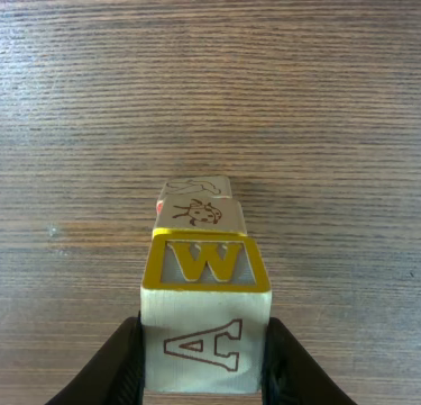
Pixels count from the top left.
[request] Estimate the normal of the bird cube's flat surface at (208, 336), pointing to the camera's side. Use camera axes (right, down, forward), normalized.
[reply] x=0.03, y=0.24, z=-0.97
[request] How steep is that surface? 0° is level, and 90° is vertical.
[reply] 6 degrees
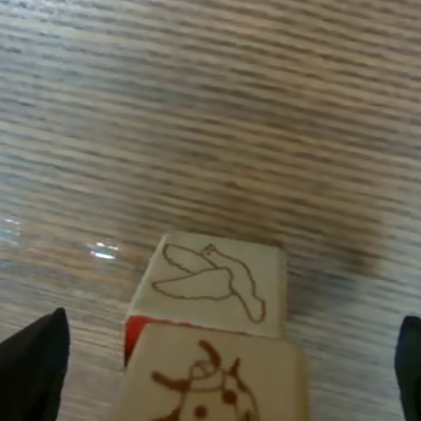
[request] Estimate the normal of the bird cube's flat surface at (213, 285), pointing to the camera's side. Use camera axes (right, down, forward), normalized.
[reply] x=0.11, y=-0.88, z=-0.47
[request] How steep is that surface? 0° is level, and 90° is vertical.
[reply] 89 degrees
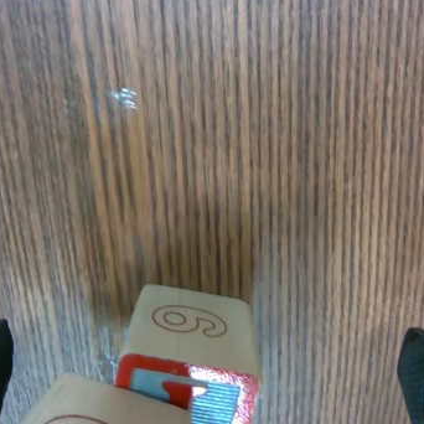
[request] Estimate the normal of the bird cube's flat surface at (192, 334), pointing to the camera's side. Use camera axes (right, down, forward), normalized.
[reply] x=0.18, y=-0.93, z=-0.31
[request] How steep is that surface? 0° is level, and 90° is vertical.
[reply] 90 degrees
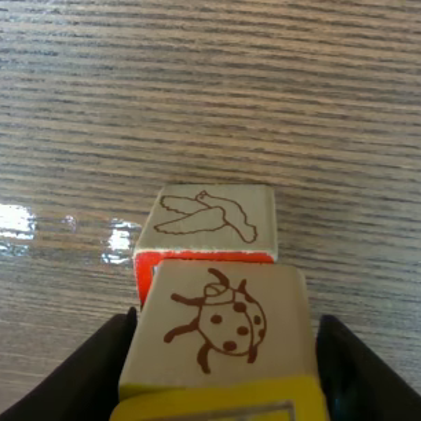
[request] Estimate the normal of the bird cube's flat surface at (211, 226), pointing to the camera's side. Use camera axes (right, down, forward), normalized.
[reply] x=-0.04, y=-0.88, z=-0.48
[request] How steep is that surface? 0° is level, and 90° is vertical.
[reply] 89 degrees
